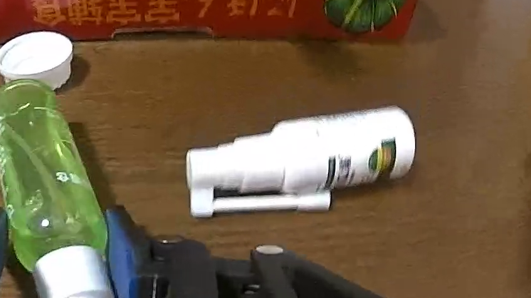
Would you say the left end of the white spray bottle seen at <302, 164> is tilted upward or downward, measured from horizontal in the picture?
down

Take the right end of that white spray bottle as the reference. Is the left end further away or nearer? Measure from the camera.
nearer

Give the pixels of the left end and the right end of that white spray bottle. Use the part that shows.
<186, 191> and <415, 132>

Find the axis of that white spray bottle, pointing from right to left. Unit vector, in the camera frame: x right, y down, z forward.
[-0.96, 0.22, -0.17]

